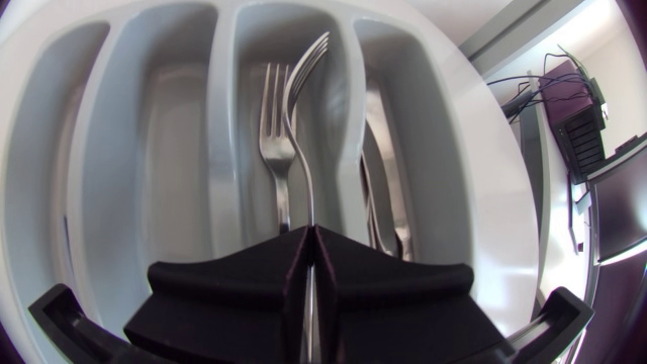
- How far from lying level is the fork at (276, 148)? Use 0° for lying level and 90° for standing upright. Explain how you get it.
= Ends: upper (268, 63); lower (287, 232)
Axis, lower to upper (right, down, forward): [-0.15, -0.98, 0.13]
Up: [0.34, -0.21, -0.91]
Result: 2 degrees
